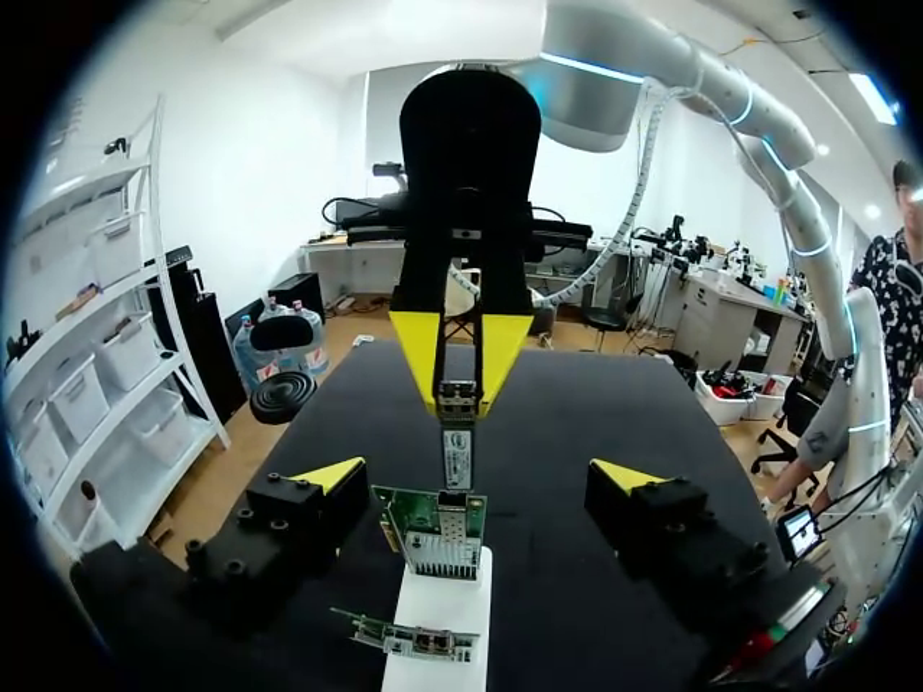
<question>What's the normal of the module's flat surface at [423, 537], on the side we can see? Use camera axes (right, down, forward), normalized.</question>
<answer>[-0.11, 0.39, -0.91]</answer>
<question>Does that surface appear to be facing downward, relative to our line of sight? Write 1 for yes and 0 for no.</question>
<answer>1</answer>
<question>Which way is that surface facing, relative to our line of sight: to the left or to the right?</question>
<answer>to the left</answer>
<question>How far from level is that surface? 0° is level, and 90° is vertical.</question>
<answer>85°</answer>
